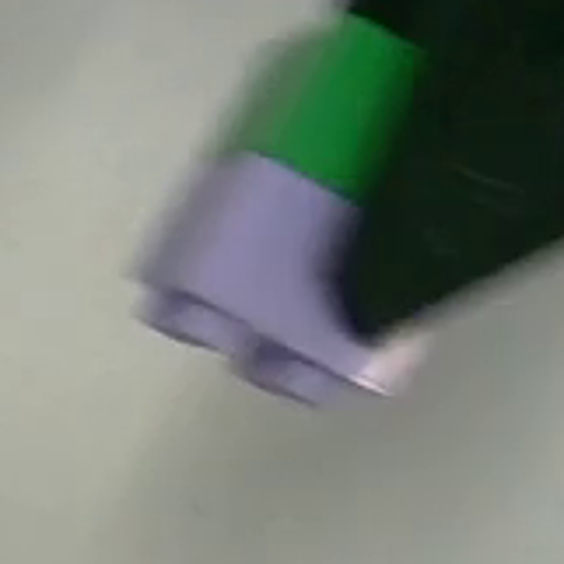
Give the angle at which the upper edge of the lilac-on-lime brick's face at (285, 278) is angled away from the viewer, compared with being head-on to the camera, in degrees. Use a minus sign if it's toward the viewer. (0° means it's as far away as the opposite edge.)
-1
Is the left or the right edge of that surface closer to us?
Left
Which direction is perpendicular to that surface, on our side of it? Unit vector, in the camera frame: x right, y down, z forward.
(0.22, 0.01, -0.98)
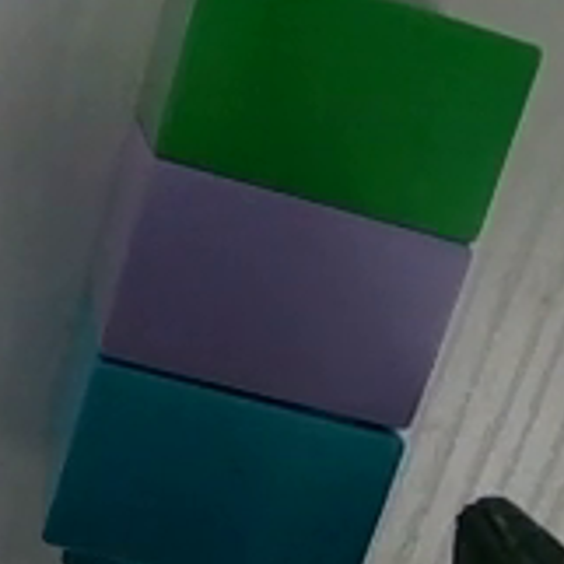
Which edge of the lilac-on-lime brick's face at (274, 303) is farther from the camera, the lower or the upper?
Lower
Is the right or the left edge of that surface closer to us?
Left
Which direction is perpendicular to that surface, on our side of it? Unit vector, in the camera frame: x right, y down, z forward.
(0.15, 0.24, -0.96)
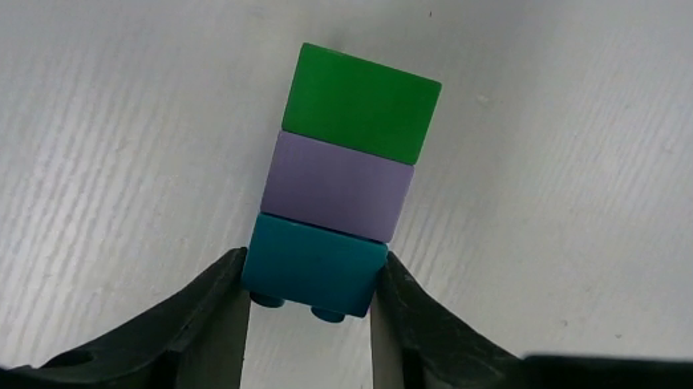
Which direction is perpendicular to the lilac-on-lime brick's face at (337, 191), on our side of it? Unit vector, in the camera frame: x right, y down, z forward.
(0.08, 0.20, -0.98)
